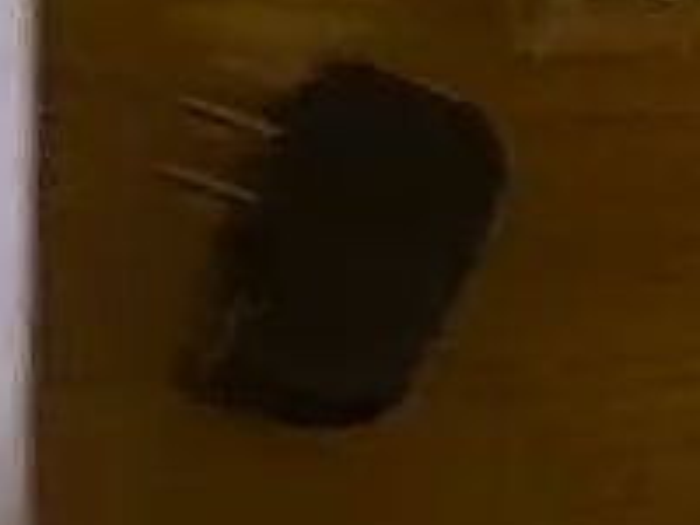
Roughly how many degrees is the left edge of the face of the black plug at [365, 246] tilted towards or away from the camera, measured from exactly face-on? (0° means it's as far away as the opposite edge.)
22° towards the camera

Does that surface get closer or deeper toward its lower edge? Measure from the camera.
closer

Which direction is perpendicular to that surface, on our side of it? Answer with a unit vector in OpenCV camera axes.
(0.36, -0.18, -0.91)

